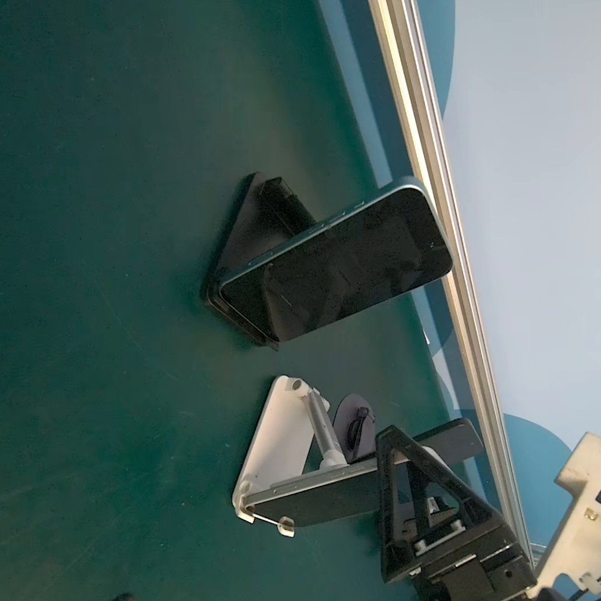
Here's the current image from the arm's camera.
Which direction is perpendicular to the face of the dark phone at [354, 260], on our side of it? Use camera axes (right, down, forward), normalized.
[-0.08, 0.73, -0.68]
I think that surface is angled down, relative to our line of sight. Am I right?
yes
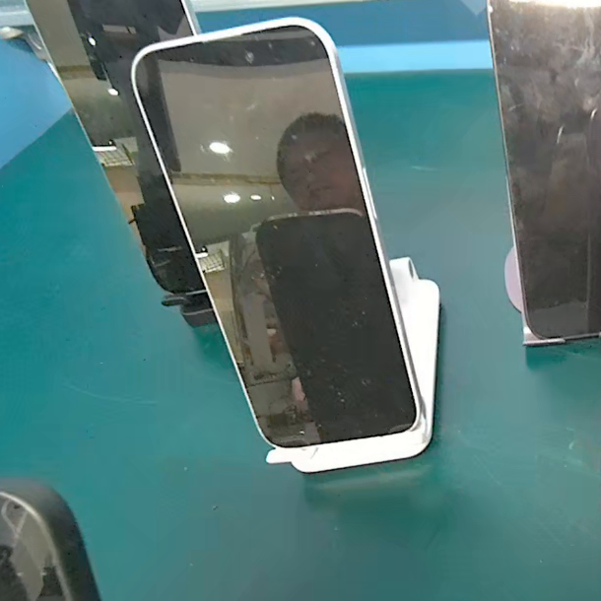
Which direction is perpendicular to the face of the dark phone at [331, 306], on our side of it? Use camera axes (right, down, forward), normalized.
[-0.27, 0.32, -0.91]
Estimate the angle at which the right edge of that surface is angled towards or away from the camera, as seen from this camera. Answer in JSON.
{"direction": "towards", "degrees": 14}
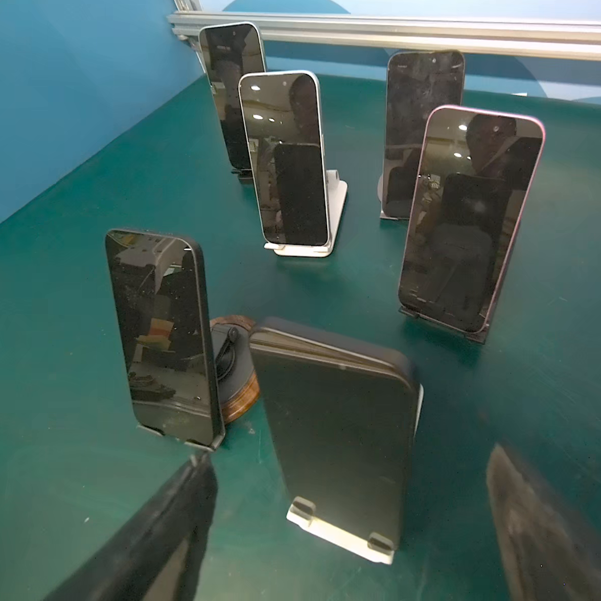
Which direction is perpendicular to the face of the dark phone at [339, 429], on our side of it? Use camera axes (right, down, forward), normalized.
[-0.41, 0.61, -0.68]
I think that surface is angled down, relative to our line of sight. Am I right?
yes
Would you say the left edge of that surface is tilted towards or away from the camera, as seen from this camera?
away
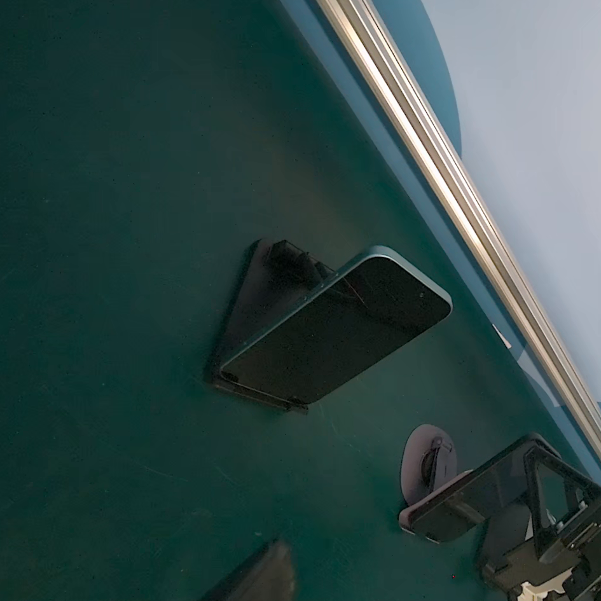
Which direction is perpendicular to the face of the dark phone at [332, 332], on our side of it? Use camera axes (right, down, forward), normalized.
[-0.12, 0.74, -0.67]
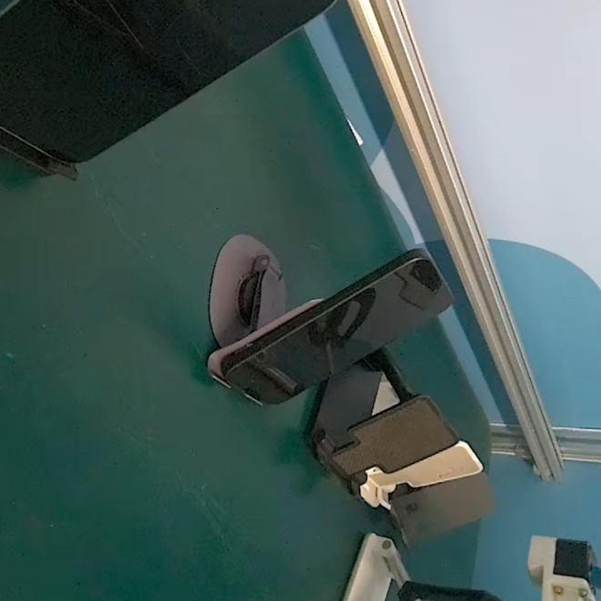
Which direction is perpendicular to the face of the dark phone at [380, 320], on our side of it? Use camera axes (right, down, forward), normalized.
[0.27, 0.78, -0.57]
